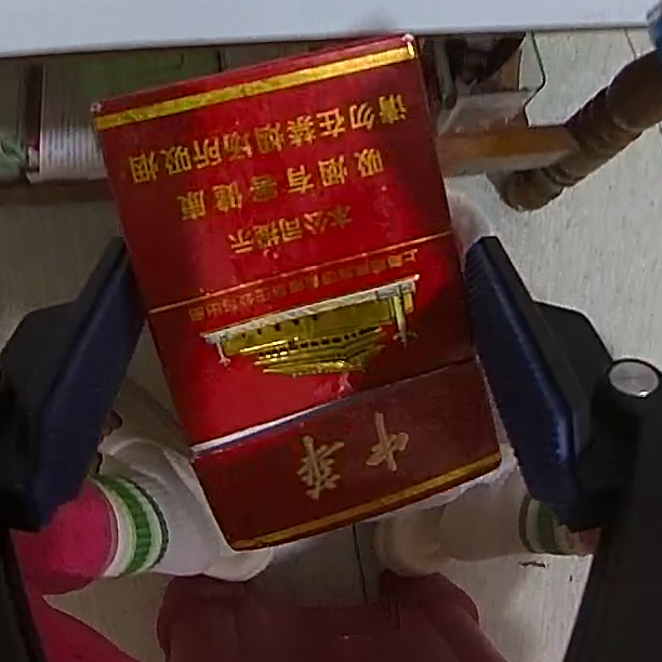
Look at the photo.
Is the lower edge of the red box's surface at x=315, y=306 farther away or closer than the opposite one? farther away
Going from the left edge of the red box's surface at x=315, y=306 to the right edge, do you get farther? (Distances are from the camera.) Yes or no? yes
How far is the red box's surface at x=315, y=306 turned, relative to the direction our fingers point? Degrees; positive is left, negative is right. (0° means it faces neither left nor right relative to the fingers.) -7
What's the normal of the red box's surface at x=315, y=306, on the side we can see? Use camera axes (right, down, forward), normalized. [0.17, 0.28, -0.94]
